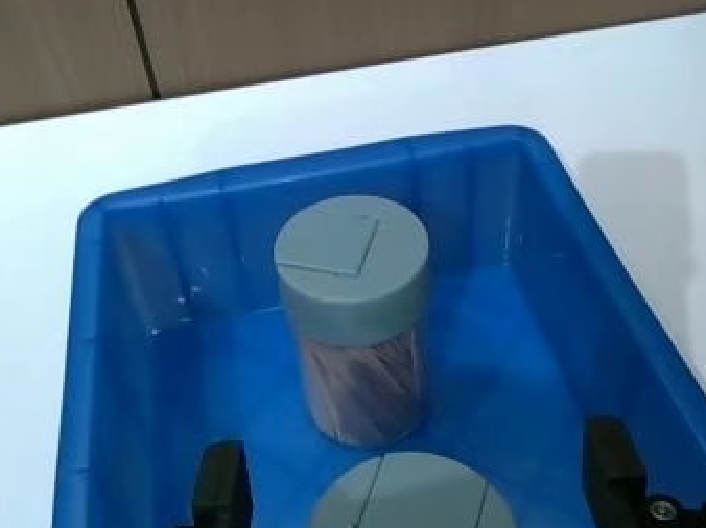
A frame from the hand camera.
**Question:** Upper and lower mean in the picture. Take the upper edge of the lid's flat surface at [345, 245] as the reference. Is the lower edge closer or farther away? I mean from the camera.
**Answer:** closer

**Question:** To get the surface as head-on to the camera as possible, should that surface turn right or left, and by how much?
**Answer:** turn it 3° right

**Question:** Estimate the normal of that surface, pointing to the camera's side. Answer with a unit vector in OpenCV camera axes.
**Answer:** [-0.03, -0.69, -0.72]

